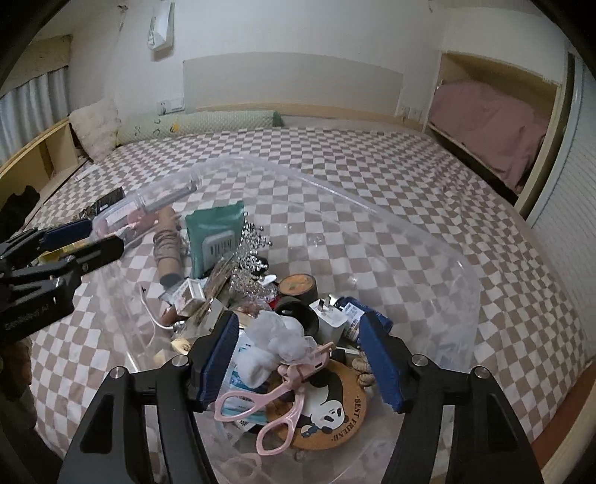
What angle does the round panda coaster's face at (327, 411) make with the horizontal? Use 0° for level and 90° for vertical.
3°
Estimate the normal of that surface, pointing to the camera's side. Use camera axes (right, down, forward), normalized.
(0.04, -0.68, -0.74)
